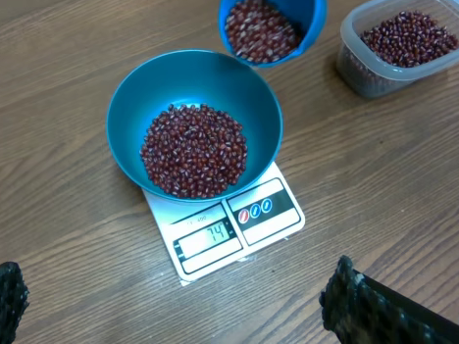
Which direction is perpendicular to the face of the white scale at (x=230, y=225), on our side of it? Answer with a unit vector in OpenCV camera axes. x=0.16, y=-0.29, z=-0.94
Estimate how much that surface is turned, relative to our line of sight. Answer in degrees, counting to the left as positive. -10
